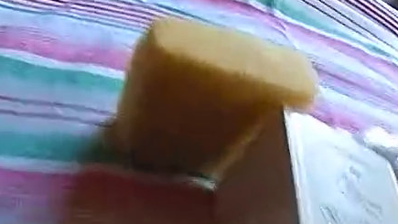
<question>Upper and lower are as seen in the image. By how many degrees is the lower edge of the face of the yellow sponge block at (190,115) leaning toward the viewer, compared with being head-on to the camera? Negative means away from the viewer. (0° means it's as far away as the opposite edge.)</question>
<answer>-41</answer>
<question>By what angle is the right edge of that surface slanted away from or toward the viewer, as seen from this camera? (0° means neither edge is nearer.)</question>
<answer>4 degrees away from the viewer</answer>
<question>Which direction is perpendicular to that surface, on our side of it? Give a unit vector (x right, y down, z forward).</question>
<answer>x=0.07, y=0.65, z=-0.76</answer>
